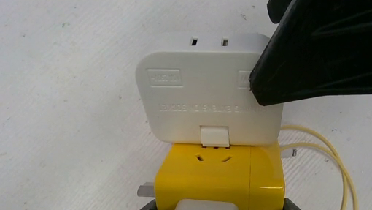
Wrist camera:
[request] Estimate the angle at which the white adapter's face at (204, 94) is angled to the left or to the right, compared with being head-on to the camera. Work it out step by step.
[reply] Normal (right, down, forward): x=-0.13, y=0.54, z=-0.83
Result: to the left by 5°
